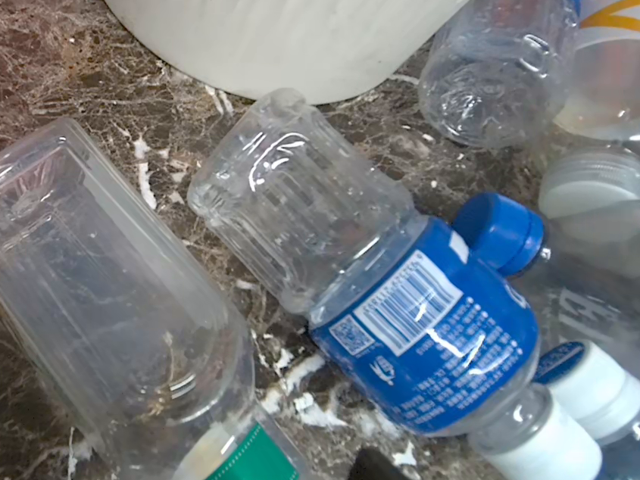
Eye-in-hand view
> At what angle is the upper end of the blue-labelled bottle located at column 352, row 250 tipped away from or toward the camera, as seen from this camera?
4° toward the camera
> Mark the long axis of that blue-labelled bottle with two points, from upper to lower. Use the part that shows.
column 232, row 126 and column 504, row 409
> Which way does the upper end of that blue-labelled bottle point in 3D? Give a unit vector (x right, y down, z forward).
[-0.69, -0.73, -0.01]
